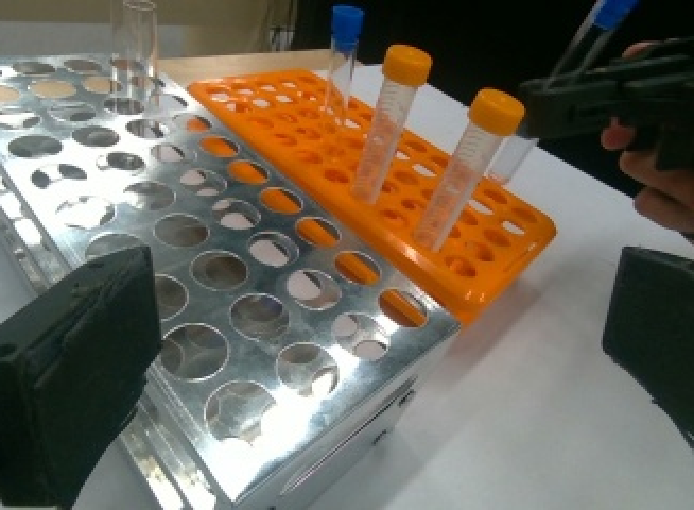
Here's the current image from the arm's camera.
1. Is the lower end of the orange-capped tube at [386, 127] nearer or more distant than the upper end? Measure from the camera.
More distant
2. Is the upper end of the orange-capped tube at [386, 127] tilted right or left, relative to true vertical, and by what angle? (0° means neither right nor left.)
Left by 3 degrees
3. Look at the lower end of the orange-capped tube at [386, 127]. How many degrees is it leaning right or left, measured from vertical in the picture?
Left by 17 degrees
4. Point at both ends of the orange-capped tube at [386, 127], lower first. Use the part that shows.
[363, 201] and [411, 46]
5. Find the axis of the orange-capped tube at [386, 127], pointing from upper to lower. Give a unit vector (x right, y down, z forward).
(-0.21, 0.67, 0.71)
